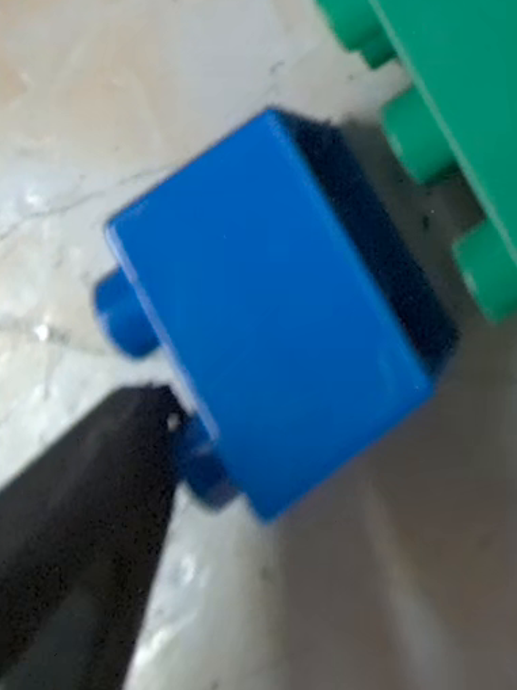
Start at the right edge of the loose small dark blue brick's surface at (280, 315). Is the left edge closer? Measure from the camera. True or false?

false

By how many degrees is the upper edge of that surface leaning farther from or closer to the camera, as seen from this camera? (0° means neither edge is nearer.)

9° closer

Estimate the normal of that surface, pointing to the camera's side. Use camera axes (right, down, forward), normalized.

(-0.22, 0.17, -0.96)

